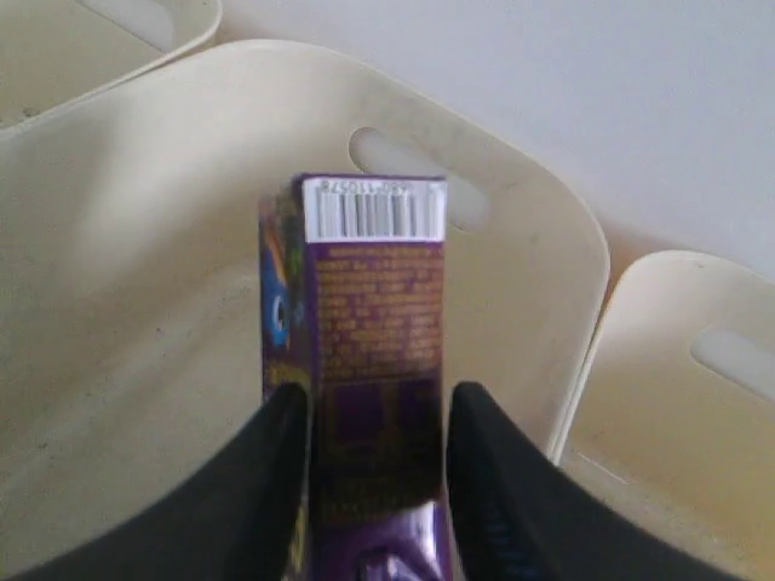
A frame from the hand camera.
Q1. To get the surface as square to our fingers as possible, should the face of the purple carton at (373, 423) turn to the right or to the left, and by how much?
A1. turn it to the left by 15 degrees

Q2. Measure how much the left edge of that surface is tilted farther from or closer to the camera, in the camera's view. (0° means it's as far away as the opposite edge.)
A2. closer to the camera by 14 degrees

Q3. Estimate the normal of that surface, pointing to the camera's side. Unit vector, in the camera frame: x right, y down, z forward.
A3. (0.26, 0.03, -0.97)

